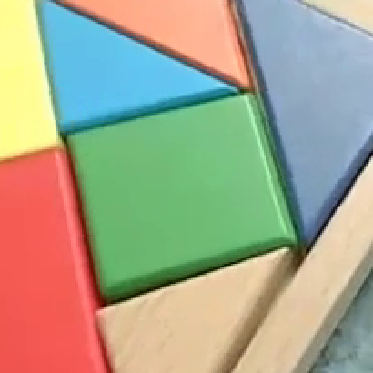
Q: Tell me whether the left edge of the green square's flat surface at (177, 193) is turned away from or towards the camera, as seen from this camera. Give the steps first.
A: Normal (right, down, forward): [-0.26, -0.43, -0.86]
Result: away
